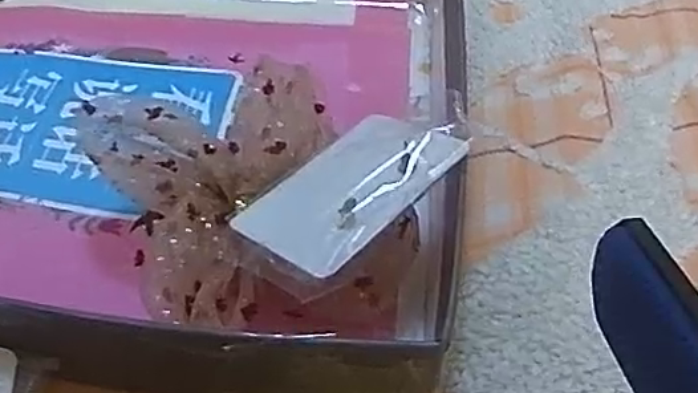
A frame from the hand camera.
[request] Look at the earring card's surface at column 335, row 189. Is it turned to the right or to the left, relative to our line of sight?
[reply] left
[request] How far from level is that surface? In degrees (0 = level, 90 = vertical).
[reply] 14°
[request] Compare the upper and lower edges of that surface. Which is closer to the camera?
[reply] lower
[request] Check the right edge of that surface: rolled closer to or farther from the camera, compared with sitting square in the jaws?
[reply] closer
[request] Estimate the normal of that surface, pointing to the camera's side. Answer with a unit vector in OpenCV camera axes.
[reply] [-0.21, -0.74, -0.64]
